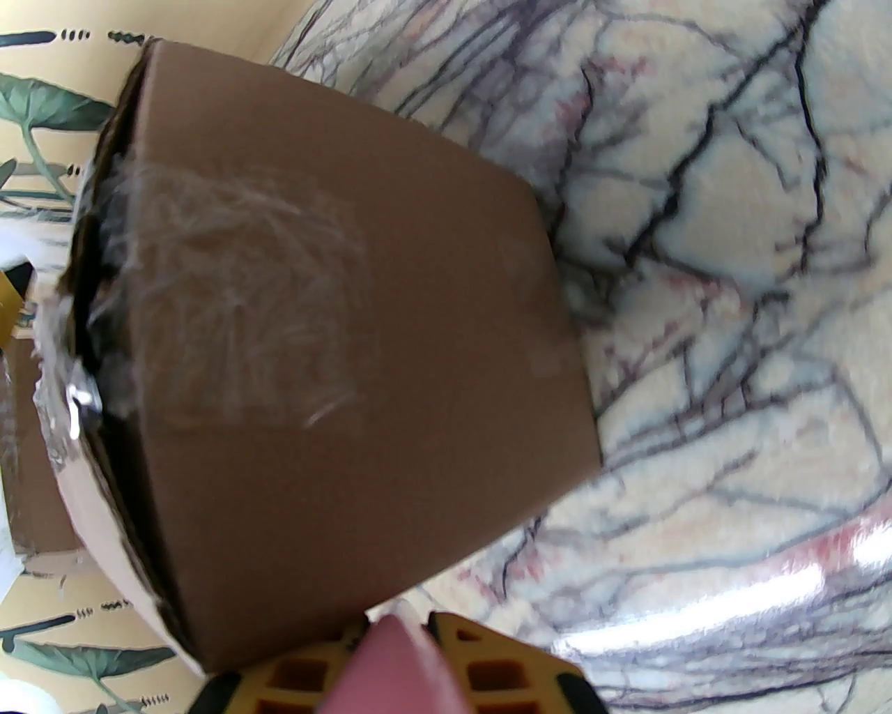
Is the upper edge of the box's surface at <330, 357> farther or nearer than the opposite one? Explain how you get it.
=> Normal (right, down, forward): [0.76, -0.22, -0.61]
Result: Farther
